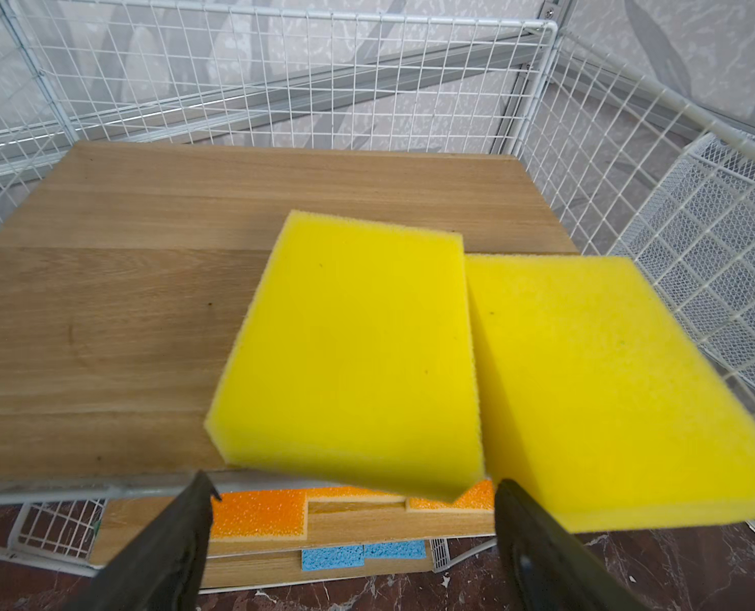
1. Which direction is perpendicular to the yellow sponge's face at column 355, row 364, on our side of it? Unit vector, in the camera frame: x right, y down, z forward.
(0.10, -0.65, -0.76)
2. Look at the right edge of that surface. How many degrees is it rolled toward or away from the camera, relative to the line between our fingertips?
2 degrees away
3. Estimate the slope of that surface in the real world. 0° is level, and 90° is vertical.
1 degree
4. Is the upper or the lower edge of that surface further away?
Upper
